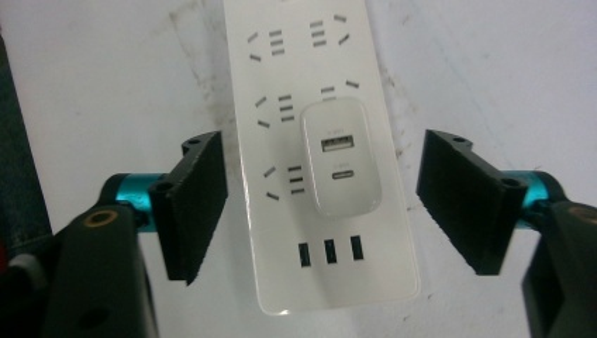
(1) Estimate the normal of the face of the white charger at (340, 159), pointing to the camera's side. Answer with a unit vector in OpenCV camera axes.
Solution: x=-0.14, y=-0.14, z=-0.98
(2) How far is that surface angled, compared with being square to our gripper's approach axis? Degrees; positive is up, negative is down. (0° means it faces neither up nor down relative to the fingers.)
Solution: 26
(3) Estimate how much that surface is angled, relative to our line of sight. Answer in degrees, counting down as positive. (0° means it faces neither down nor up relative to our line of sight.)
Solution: -10
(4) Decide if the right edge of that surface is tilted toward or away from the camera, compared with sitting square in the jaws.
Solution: Toward
